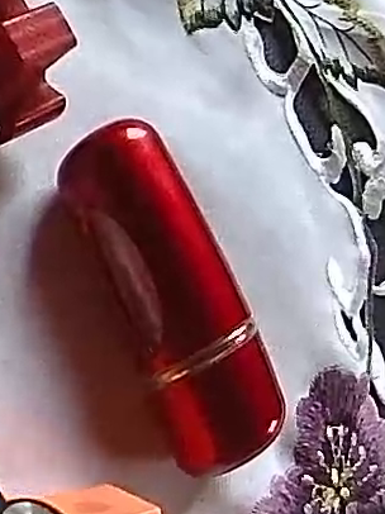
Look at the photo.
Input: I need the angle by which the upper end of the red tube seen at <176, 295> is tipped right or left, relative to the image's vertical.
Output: left by 21°
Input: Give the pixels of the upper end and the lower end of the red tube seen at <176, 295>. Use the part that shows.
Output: <103, 127> and <233, 468>
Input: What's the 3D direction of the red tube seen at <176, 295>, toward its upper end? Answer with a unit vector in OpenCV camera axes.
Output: x=-0.43, y=-0.90, z=0.02
